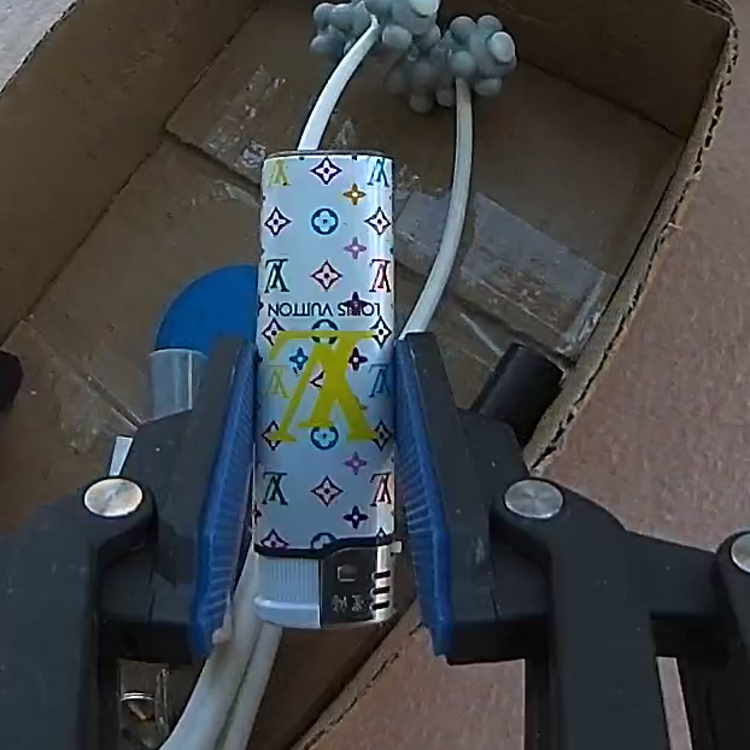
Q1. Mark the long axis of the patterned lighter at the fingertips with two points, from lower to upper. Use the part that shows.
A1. (x=318, y=627) and (x=330, y=152)

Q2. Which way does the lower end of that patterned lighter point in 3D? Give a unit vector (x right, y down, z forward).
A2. [-0.01, 1.00, -0.06]

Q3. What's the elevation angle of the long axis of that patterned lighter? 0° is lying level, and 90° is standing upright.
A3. 8°

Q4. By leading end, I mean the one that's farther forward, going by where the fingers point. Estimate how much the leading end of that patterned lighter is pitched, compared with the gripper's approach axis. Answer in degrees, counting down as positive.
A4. -56

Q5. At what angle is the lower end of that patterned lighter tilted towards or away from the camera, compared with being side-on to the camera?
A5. towards by 2°

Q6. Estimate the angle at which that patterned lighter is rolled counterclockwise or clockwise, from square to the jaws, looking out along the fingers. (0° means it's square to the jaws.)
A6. clockwise by 2°

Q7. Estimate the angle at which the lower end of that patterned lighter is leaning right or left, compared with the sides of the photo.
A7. left by 1°

